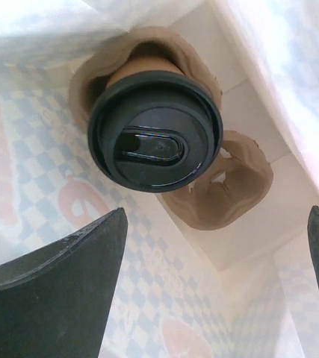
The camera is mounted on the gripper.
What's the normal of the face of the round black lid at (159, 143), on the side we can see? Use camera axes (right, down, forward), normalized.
[0.07, 0.55, -0.84]
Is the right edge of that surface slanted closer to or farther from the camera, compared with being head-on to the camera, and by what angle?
4 degrees farther
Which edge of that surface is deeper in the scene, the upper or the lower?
lower
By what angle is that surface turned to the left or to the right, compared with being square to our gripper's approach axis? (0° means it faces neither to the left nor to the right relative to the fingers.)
13 degrees right
